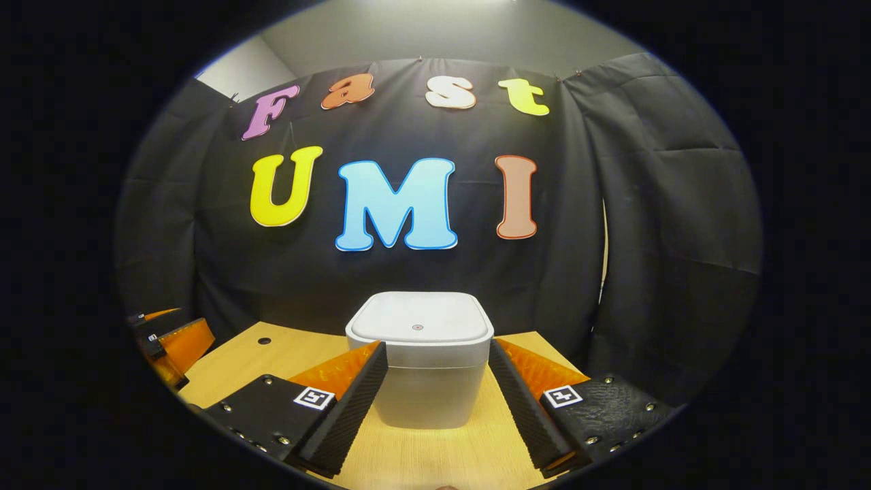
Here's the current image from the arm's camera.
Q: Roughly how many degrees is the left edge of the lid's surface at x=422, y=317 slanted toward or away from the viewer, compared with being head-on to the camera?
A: 5° away from the viewer
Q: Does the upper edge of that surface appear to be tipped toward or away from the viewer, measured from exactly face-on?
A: Away from the viewer
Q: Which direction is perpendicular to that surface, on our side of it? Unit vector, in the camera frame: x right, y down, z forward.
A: (-0.02, -0.99, -0.12)
